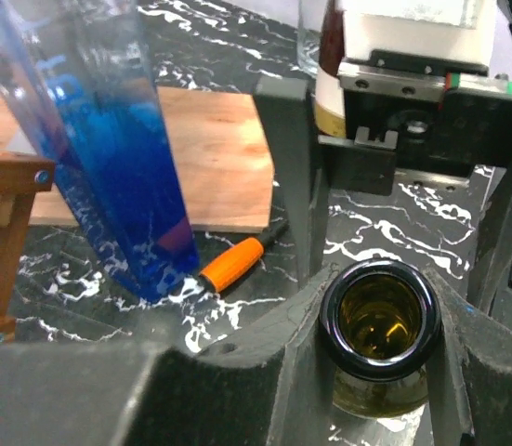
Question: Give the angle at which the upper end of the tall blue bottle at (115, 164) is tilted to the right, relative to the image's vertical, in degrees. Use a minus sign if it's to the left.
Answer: -22

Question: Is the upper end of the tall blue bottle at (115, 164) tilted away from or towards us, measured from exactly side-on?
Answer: towards

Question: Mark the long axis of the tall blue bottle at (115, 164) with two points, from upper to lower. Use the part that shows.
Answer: (50, 0) and (168, 296)

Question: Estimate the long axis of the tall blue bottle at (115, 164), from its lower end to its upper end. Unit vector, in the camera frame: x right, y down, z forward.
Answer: x=-0.04, y=-0.65, z=-0.76

